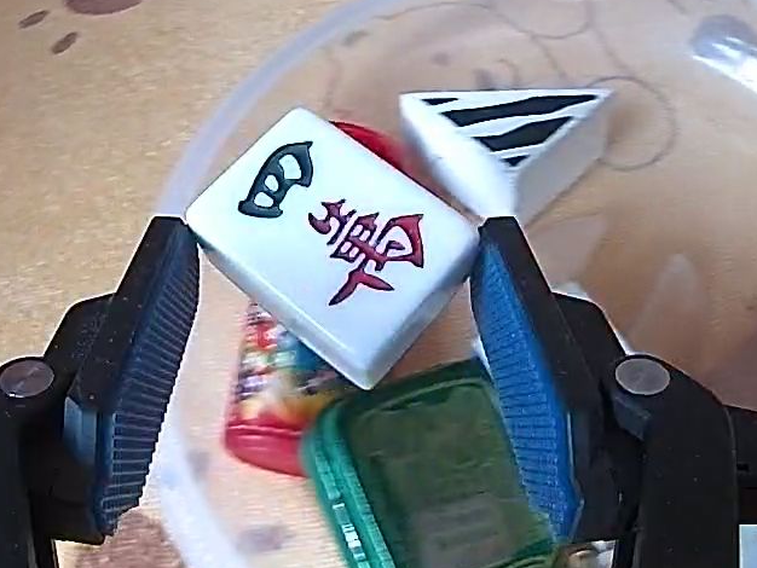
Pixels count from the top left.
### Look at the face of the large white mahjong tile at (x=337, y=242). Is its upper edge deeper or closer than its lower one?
deeper

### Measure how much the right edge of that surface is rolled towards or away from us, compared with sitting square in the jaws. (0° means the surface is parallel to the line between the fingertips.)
4 degrees towards us

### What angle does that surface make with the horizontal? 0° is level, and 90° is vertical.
10 degrees

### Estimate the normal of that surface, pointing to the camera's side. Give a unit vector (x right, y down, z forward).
x=-0.02, y=-0.34, z=-0.94

